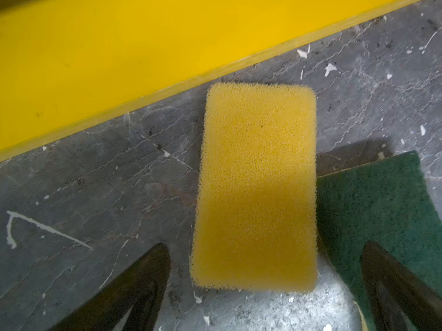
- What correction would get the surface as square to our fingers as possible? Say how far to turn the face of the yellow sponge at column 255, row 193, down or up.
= Turn it 39 degrees down
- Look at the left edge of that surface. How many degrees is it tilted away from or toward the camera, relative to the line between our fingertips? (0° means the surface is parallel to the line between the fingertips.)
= 1 degree away
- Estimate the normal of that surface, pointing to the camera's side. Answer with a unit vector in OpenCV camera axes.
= [-0.23, -0.11, -0.97]
